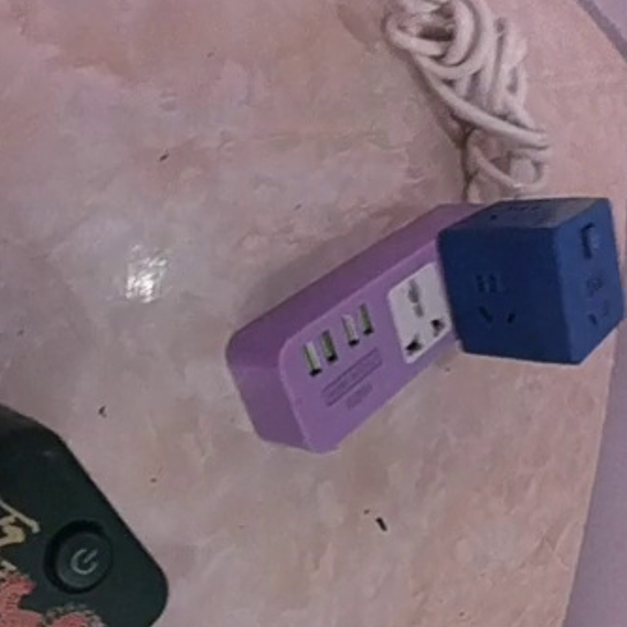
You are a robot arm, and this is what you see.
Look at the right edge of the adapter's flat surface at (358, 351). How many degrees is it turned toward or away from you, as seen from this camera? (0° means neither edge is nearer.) 46° away from me
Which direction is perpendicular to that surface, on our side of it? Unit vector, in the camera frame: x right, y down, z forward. x=0.68, y=0.02, z=-0.74
